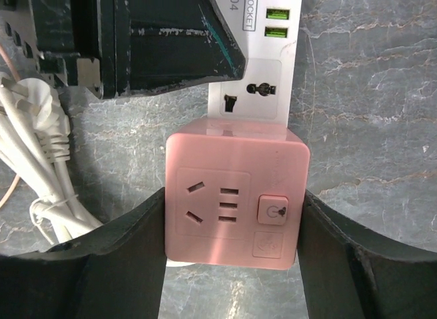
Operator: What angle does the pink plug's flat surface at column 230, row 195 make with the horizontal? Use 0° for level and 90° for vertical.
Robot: 4°.
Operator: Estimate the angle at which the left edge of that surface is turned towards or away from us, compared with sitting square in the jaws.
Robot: Away by 1°.
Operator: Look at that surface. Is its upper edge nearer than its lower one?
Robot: Yes.
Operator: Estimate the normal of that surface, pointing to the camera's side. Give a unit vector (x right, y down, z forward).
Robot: (-0.08, 0.21, -0.97)
